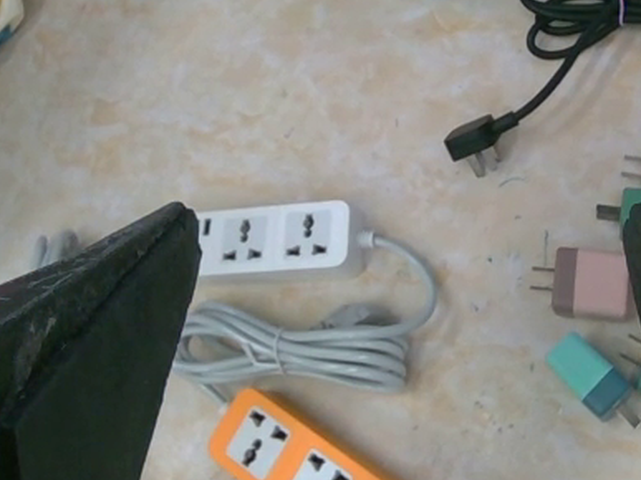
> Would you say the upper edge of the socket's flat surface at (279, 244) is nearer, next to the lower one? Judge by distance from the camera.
no
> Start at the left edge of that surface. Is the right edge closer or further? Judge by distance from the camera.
closer
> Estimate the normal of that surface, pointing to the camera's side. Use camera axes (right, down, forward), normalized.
(-0.39, -0.27, -0.88)
